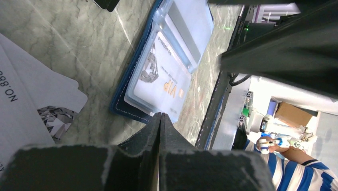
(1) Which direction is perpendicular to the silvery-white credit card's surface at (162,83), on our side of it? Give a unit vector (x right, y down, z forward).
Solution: [0.84, 0.22, -0.49]
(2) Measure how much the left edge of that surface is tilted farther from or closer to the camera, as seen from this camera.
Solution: Closer by 57°.
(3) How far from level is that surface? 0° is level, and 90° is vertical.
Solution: 1°.
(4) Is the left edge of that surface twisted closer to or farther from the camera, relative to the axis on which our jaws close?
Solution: Closer.
